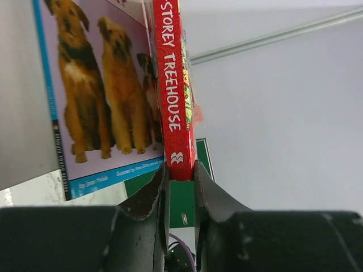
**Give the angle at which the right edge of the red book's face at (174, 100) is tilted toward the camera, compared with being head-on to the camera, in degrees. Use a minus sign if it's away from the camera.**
7

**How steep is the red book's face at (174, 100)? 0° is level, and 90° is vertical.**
72 deg.

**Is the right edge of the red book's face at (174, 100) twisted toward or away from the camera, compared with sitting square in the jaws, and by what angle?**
4 deg toward.

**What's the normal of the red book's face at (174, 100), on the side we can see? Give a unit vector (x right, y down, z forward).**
(-0.09, 0.04, -0.99)

